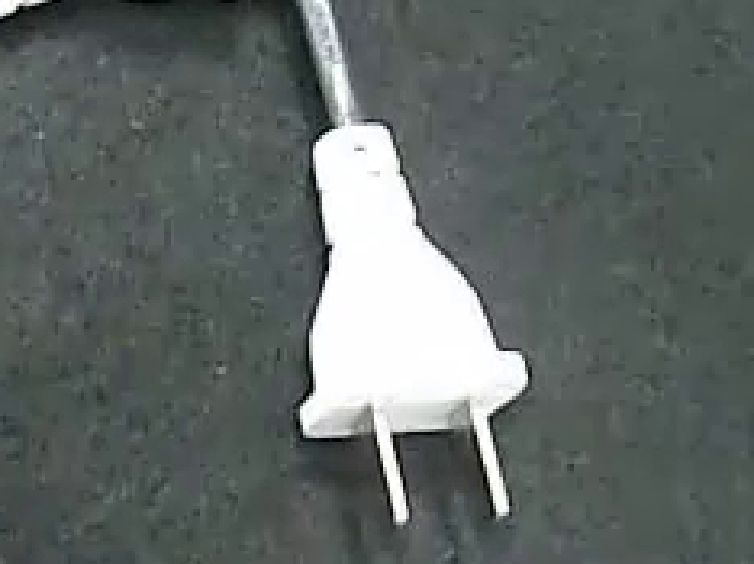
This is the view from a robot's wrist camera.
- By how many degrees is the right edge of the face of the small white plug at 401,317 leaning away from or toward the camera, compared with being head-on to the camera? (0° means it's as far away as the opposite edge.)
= 7 degrees away from the camera
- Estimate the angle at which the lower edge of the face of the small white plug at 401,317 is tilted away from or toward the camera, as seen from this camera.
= 27 degrees toward the camera
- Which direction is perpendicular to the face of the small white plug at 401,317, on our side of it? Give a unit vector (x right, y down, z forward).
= x=0.10, y=-0.48, z=-0.87
